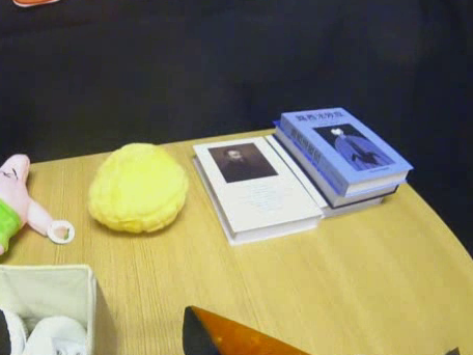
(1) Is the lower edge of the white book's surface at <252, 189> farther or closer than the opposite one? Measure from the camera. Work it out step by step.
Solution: Normal (right, down, forward): [0.09, -0.79, -0.61]
Result: closer
